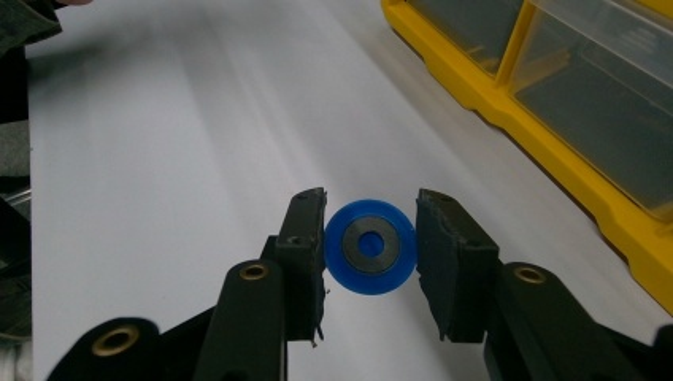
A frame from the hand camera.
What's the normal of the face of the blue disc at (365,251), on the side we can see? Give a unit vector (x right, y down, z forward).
(-0.08, -0.20, -0.98)
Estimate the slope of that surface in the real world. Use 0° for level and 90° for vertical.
19 deg.
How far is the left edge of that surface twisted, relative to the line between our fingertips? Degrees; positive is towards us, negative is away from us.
-5
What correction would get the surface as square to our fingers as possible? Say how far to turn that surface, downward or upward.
Turn it down by 29 deg.
